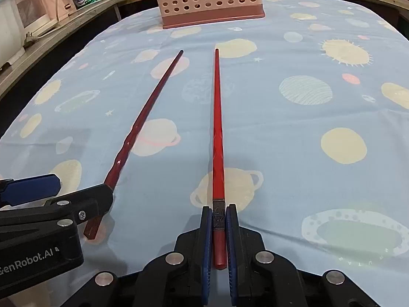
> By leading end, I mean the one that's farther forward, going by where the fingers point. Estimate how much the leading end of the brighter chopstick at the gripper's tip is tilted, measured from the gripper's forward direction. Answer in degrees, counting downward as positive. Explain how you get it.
Ends: upper 216,48; lower 220,269
Axis, lower to upper (right, down, forward): [0.03, -0.75, 0.67]
Fingers: [0.06, -0.24, 0.97]
Result: -35
